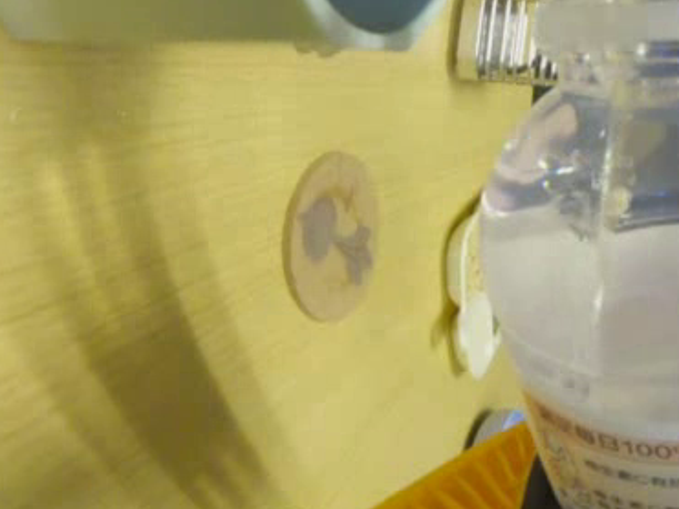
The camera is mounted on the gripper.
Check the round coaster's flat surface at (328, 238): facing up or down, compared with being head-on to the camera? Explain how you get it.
Normal (right, down, forward): [0.88, 0.07, -0.47]
Result: Down
